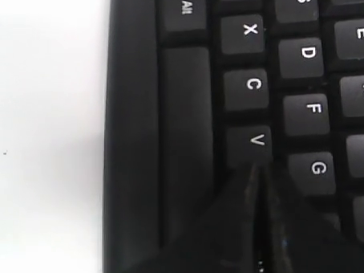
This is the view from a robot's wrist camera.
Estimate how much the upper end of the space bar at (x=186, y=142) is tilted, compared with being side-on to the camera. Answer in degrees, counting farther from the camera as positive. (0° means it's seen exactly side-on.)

4

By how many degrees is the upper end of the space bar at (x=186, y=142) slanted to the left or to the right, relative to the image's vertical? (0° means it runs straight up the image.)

1° right.

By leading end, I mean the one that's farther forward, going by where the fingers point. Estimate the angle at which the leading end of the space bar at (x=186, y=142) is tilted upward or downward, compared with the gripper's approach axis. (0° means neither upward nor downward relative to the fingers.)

60° up.

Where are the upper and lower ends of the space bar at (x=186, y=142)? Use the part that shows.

(x=187, y=47) and (x=185, y=242)

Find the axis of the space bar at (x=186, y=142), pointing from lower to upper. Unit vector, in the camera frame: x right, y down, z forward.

x=0.00, y=-1.00, z=0.09

